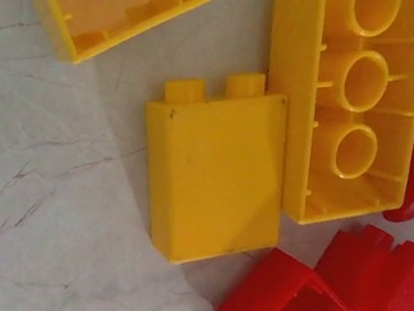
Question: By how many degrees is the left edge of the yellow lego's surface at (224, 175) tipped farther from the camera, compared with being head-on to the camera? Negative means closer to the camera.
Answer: -25

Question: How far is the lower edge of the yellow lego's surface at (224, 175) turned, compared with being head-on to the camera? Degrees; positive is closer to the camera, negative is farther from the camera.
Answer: -13

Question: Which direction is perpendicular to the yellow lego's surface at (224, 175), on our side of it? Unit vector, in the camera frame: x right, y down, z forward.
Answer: x=0.39, y=0.16, z=-0.91

